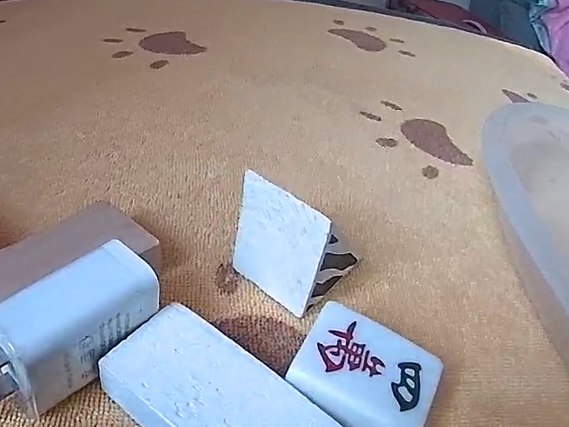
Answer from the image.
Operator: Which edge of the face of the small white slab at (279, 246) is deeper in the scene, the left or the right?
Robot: The left edge
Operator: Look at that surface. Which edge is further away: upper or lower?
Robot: The lower edge
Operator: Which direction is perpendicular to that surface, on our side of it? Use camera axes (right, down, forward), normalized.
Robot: x=-0.57, y=0.46, z=-0.68
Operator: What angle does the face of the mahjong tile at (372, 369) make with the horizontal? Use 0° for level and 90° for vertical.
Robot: 2 degrees
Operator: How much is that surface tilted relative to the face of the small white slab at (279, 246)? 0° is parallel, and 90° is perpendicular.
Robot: 89 degrees
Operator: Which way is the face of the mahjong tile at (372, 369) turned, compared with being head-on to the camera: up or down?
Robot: Up
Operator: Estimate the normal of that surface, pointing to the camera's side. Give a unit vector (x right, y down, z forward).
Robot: x=0.17, y=-0.76, z=-0.63
